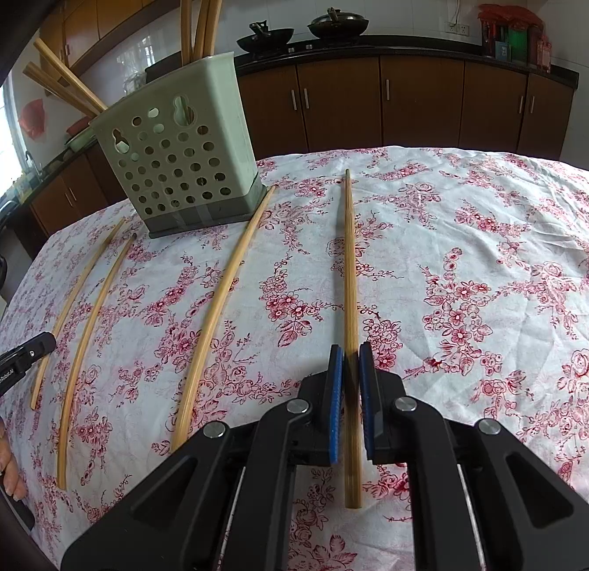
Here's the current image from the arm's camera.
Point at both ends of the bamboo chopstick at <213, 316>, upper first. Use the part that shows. <272, 185> and <176, 454>
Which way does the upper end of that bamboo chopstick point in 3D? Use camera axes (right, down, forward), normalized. x=0.17, y=-0.77, z=0.62
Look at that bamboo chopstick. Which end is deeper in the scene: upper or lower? Upper.
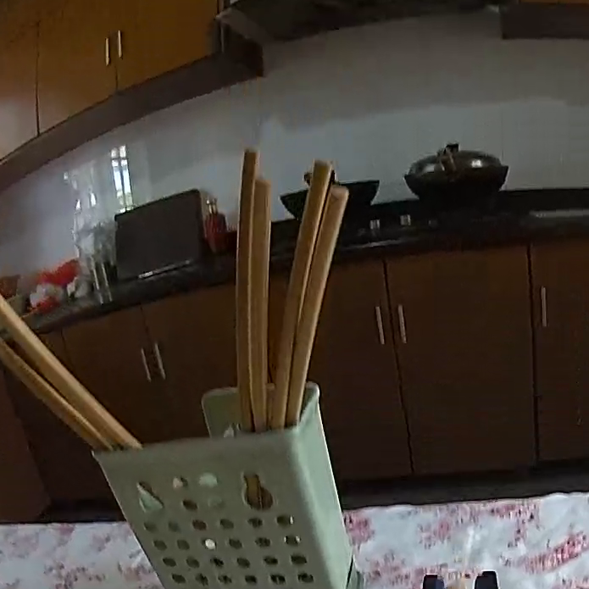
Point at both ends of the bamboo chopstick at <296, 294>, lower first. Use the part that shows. <274, 428> and <326, 162>
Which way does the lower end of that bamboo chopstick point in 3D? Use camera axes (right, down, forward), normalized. x=-0.15, y=0.87, z=0.46
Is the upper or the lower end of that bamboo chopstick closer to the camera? Upper.
